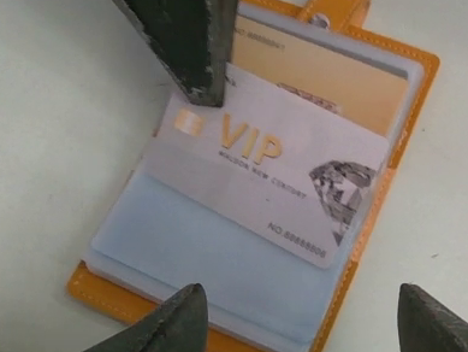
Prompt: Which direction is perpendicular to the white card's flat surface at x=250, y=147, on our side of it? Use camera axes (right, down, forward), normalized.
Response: [-0.30, -0.14, -0.94]

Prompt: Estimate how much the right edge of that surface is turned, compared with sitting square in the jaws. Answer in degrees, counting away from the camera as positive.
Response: -9

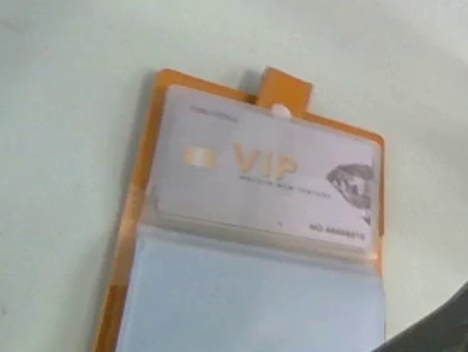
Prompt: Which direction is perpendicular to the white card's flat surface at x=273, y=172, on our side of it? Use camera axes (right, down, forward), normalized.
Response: [0.31, -0.46, -0.83]

